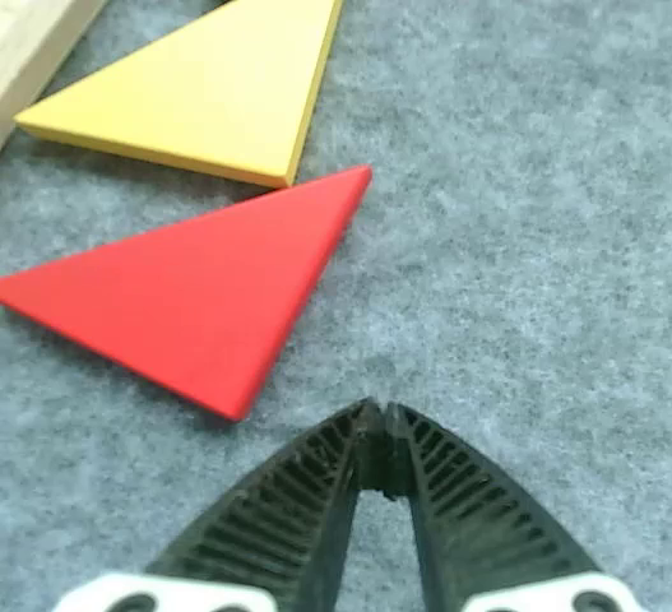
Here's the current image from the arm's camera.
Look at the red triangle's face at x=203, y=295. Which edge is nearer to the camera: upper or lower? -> The lower edge
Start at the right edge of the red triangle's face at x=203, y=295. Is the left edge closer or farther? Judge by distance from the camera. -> Farther
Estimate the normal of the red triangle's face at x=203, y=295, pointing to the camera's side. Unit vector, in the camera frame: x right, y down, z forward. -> x=-0.10, y=-0.18, z=-0.98
